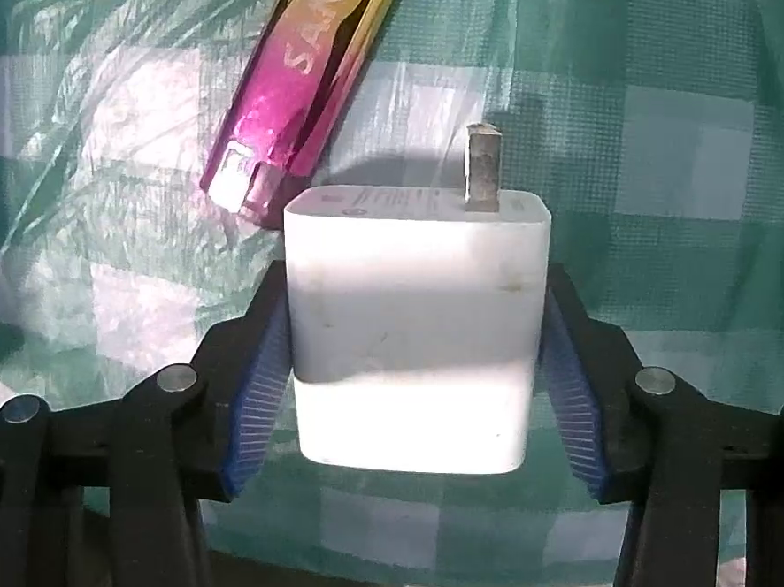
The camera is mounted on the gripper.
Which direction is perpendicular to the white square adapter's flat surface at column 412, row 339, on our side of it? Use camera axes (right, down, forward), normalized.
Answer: [-0.12, 0.36, -0.93]
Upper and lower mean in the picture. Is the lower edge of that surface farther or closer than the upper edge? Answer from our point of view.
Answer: Farther.
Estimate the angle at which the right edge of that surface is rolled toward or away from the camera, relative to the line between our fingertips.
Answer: Toward by 5°.
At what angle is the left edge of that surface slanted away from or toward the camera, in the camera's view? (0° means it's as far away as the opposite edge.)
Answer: Away by 6°.
